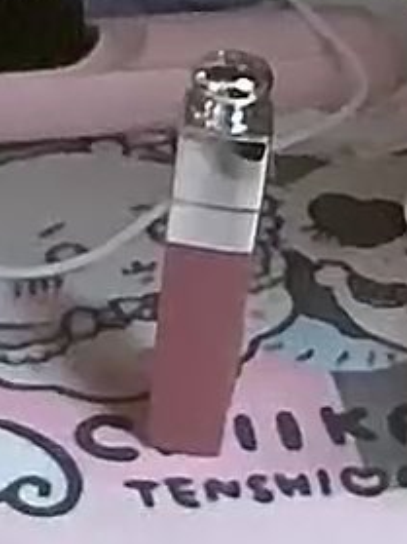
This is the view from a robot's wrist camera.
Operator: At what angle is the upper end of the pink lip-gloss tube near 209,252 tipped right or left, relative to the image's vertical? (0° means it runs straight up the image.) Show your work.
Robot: Ends: upper 236,52; lower 182,453
Result: 8 degrees right
